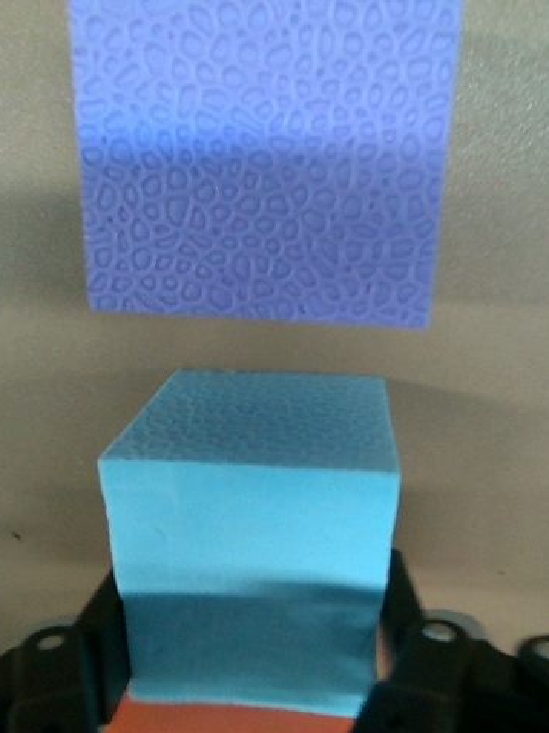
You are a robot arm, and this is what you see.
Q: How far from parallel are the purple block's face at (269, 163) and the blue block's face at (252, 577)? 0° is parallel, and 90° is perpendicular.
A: 4°.
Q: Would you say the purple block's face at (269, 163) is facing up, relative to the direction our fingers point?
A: No.
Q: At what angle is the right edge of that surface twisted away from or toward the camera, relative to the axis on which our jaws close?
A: 6° toward the camera.
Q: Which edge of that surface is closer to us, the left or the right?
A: The right edge.
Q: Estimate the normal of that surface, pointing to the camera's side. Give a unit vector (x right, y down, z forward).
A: x=-0.14, y=0.31, z=-0.94
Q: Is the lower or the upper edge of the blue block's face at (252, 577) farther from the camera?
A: The lower edge.
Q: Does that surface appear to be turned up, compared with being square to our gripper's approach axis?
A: No.
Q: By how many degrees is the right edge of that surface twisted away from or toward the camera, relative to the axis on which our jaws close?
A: 3° toward the camera.
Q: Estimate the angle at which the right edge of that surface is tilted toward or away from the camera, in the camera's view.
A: 8° toward the camera.
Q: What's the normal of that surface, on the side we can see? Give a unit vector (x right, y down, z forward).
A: x=-0.08, y=0.34, z=-0.94
